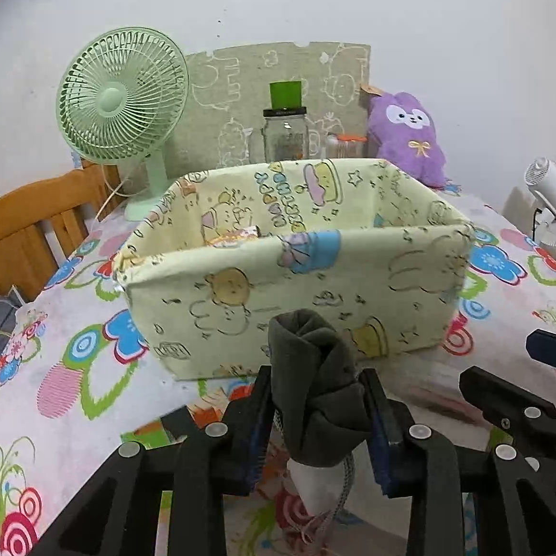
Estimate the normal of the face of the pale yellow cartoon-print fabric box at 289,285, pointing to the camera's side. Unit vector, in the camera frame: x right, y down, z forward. x=0.07, y=0.58, z=-0.81
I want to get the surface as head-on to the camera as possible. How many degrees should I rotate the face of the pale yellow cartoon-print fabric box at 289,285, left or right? Turn it left by 8°.
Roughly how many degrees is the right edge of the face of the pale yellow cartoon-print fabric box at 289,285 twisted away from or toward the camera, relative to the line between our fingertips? Away by 10°.
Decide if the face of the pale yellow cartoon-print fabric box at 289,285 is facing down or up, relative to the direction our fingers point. Down.
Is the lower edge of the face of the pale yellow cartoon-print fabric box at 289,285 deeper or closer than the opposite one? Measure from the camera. Deeper.
